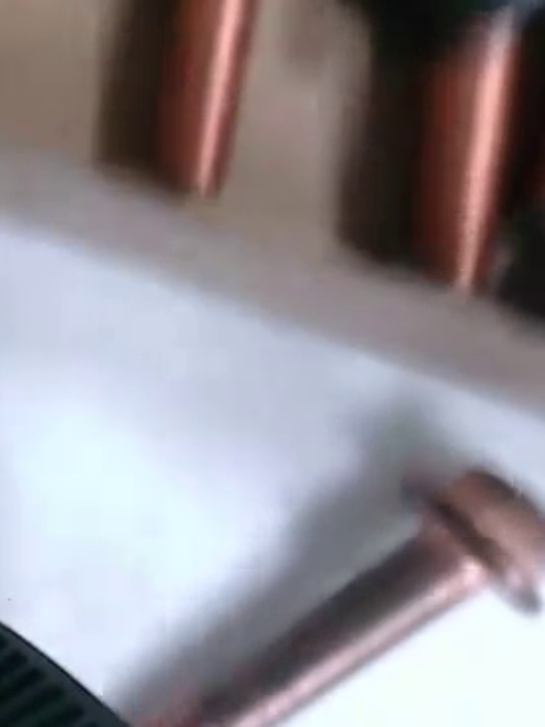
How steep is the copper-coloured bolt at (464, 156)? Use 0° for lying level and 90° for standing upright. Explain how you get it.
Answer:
Ends: upper (484, 12); lower (443, 290)
Axis, lower to upper (right, down, forward): [0.08, -0.98, -0.18]
Up: [0.29, 0.04, -0.96]
Result: 9 degrees.
